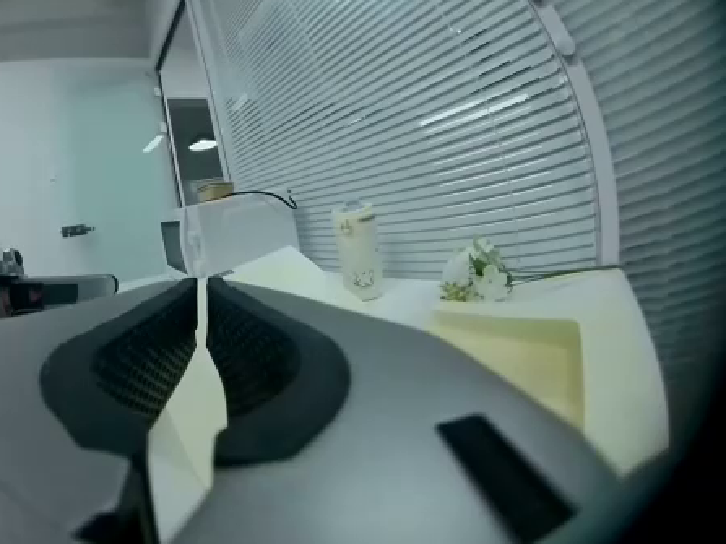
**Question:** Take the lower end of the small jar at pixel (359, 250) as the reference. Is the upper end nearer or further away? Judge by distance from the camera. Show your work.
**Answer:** Ends: upper (351, 202); lower (364, 300)
Axis, lower to upper (right, down, forward): x=-0.11, y=-0.91, z=-0.40
Result: Nearer

